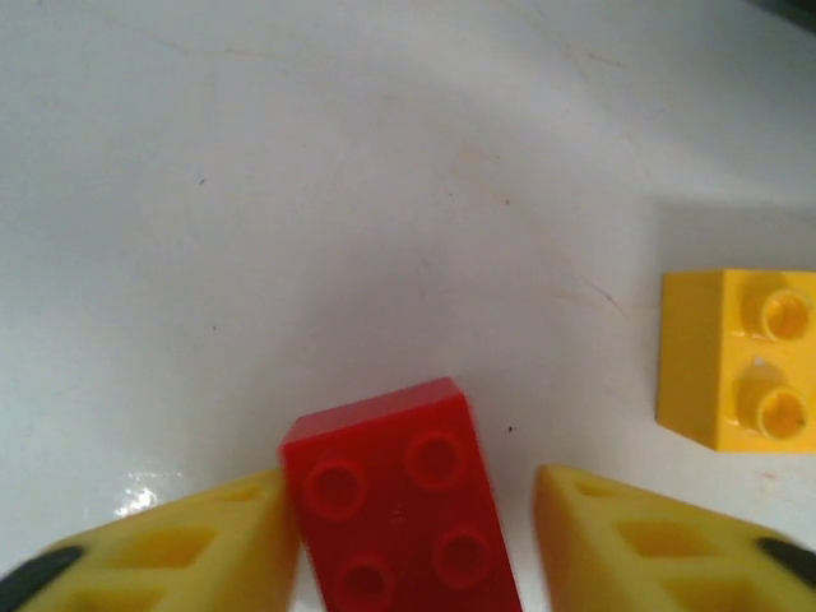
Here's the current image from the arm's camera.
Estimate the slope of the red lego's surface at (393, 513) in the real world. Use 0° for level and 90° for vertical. 4°
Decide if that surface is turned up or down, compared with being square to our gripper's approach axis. up
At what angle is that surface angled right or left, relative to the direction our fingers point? 1° right
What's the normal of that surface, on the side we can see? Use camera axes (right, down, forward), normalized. x=0.00, y=0.02, z=-1.00
